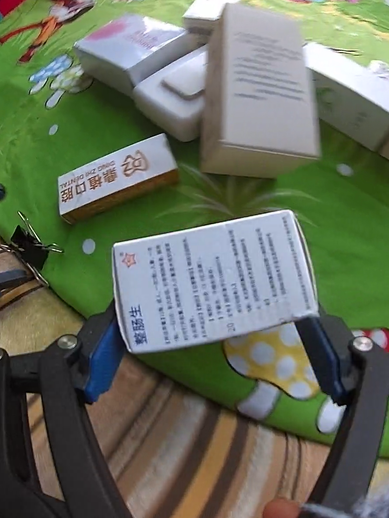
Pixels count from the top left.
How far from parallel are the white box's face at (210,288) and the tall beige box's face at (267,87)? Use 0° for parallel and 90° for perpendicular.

19°

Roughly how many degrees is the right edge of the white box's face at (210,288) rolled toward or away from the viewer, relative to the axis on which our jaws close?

0°

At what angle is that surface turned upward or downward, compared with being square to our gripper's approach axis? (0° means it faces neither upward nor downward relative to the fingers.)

up by 33°

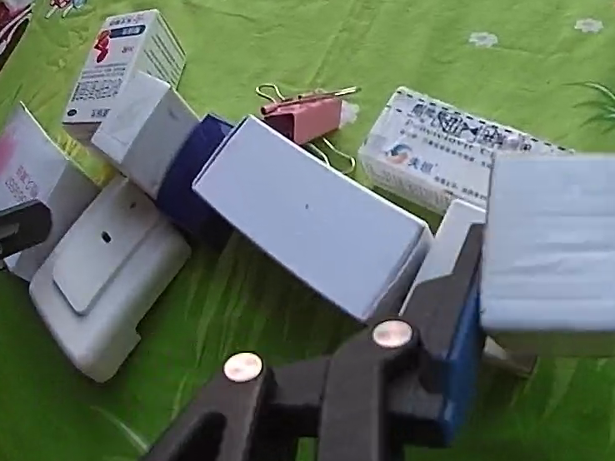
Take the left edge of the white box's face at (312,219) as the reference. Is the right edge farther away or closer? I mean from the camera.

closer

